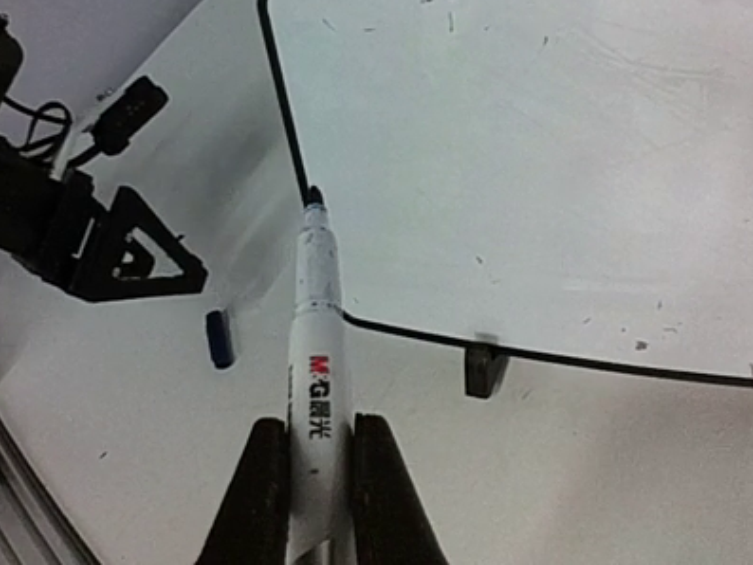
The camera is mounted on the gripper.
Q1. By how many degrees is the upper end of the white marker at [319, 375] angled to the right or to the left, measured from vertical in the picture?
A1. 0°

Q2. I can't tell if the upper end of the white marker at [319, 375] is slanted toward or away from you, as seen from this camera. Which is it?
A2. away

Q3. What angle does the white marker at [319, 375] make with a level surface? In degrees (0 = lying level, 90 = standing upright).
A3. 13°

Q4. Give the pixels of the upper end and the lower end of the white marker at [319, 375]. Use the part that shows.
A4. [320, 188] and [319, 562]

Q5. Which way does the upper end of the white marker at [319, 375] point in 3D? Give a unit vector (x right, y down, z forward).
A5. x=-0.07, y=-0.71, z=0.70

